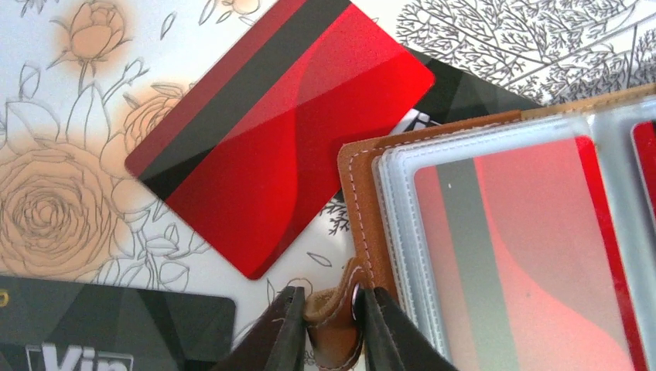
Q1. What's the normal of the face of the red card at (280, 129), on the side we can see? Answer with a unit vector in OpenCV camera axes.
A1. (0.05, -0.06, -1.00)

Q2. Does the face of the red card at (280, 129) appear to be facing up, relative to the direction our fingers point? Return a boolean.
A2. True

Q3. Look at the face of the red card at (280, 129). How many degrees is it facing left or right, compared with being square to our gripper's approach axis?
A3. Right by 5 deg.

